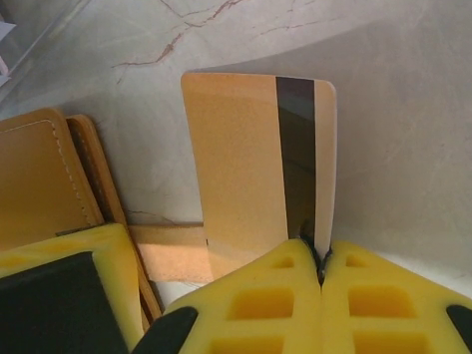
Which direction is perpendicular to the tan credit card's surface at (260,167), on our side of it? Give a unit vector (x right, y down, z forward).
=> (-0.59, 0.39, -0.71)
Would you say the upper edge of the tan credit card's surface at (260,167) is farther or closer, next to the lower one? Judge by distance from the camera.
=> Closer.
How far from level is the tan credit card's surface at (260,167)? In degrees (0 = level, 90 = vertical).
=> 3 degrees.
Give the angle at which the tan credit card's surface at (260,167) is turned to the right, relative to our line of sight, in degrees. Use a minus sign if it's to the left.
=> -36
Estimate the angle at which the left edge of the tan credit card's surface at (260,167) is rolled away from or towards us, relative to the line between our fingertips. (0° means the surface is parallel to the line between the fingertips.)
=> 25 degrees away.
